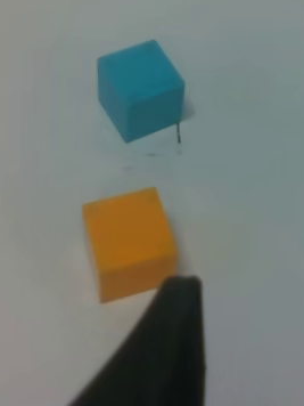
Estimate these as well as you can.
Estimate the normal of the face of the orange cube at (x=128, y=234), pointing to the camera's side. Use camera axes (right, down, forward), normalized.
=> x=0.04, y=-0.50, z=-0.87
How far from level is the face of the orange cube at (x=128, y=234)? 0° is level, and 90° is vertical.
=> 3°
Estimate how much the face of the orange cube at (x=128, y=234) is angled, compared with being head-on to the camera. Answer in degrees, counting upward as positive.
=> 27
